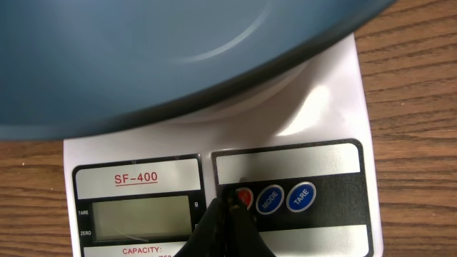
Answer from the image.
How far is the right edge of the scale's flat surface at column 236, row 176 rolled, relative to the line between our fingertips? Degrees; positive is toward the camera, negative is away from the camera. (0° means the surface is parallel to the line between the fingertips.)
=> 6
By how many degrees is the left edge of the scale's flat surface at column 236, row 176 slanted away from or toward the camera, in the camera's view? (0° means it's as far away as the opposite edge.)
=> 4 deg away from the camera.
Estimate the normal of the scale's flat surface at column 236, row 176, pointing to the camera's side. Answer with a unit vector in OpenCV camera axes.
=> x=-0.11, y=-0.03, z=-0.99
